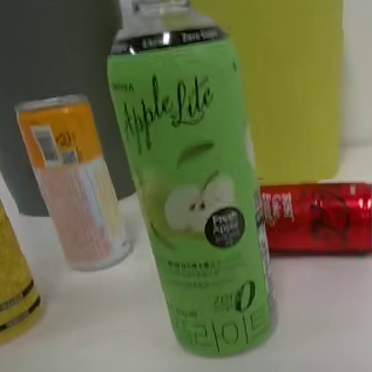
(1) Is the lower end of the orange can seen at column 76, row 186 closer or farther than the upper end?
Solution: farther
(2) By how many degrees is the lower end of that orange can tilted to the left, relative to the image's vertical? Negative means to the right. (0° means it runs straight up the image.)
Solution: -18
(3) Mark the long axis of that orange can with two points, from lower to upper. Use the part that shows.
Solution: column 103, row 267 and column 47, row 99
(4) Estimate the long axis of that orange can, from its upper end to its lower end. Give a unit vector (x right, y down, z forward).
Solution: (0.19, 0.93, 0.30)
